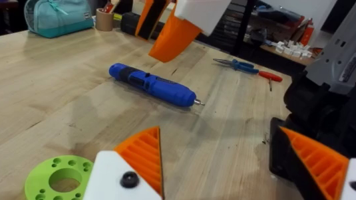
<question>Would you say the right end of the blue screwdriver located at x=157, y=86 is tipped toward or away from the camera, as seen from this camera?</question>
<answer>Toward the camera.</answer>
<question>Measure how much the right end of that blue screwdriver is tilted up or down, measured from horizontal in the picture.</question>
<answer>21° down.</answer>
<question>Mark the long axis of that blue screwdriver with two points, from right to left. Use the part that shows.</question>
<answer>x=204, y=105 and x=109, y=67</answer>
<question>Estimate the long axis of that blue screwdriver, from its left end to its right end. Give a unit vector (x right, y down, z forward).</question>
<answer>x=0.91, y=0.37, z=-0.19</answer>
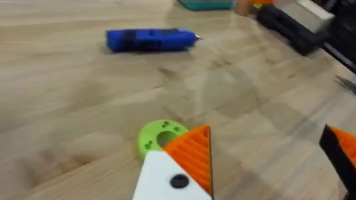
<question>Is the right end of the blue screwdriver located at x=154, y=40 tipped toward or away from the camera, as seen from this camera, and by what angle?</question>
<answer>22° away from the camera.</answer>
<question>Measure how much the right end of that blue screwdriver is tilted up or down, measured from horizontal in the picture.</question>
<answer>1° up.</answer>
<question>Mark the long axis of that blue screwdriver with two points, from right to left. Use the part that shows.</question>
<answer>x=199, y=39 and x=106, y=41</answer>
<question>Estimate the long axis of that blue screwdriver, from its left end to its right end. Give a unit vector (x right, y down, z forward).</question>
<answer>x=0.89, y=-0.15, z=0.42</answer>
